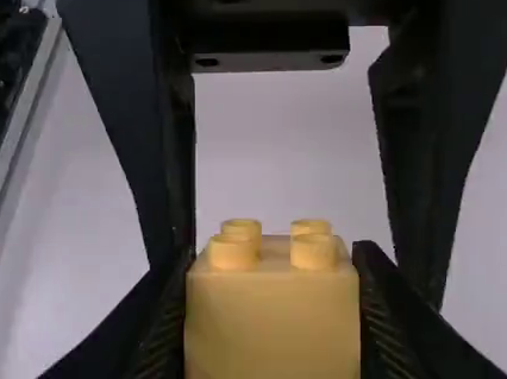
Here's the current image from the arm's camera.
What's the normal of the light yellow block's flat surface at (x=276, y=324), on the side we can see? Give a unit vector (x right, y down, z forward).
(-0.08, 0.12, -0.99)
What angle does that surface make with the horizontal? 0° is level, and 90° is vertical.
29°.
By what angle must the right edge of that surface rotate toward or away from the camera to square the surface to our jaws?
Turn it 2° away from the camera.
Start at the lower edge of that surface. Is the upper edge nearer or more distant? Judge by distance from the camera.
Nearer.
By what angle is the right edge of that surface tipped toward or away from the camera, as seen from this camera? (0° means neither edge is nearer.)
2° toward the camera.
